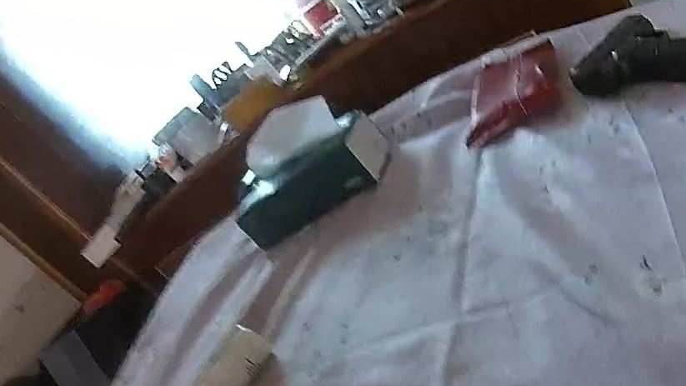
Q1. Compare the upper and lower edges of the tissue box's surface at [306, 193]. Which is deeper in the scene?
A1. lower

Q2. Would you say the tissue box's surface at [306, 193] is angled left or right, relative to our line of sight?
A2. left

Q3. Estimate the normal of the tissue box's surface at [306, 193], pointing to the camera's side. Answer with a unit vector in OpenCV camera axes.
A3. x=-0.28, y=0.37, z=-0.88

